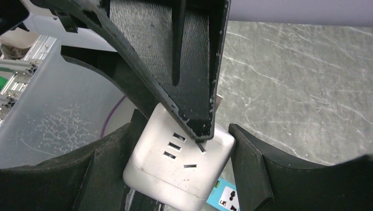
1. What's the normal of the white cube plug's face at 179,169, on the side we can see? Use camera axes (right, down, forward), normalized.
x=0.02, y=-0.08, z=-1.00
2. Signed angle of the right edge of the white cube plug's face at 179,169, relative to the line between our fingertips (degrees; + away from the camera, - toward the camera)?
3
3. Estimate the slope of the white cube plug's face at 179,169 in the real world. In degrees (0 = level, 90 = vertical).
24 degrees
